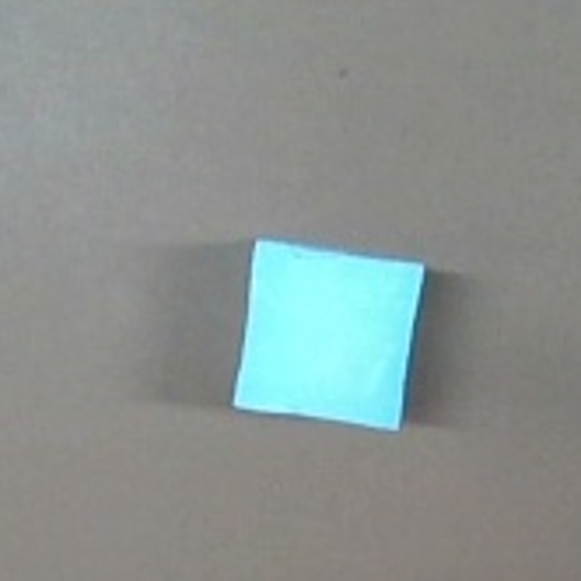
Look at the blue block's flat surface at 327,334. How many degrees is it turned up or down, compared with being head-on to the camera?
Down by 6°.
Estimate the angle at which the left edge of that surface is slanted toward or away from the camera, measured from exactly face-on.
Toward the camera by 2°.
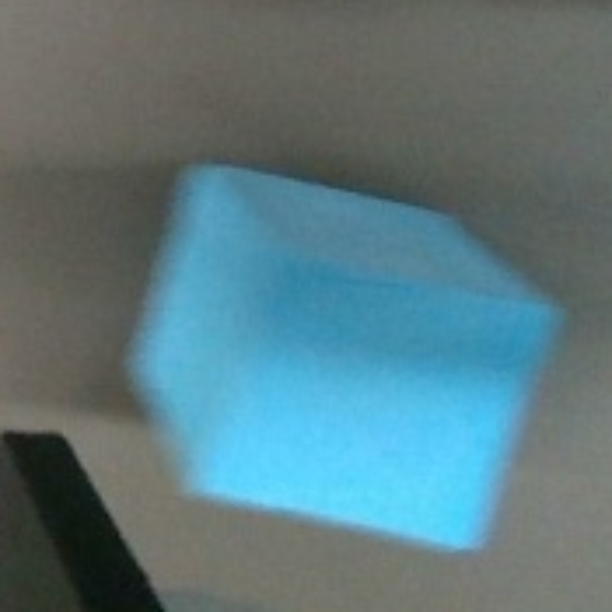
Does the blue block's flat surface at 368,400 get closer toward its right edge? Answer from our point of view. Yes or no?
No.
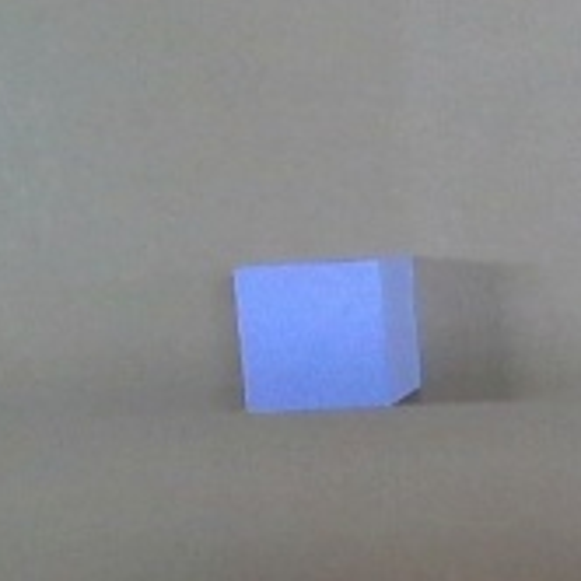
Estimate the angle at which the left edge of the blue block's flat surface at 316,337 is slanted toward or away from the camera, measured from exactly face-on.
Away from the camera by 18°.
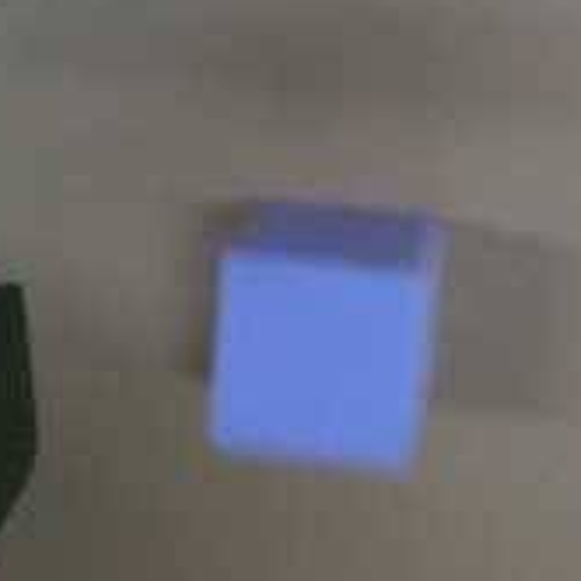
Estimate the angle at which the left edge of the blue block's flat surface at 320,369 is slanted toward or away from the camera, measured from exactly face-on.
Away from the camera by 11°.
